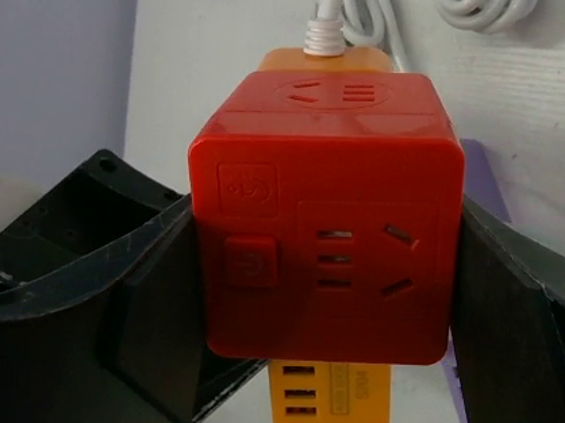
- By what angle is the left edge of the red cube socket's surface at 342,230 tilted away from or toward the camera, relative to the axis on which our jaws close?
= Away by 4°.
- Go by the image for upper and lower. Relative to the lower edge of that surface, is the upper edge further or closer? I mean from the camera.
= Closer.
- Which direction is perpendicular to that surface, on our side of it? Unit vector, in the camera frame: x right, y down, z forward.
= [-0.17, 0.43, -0.89]
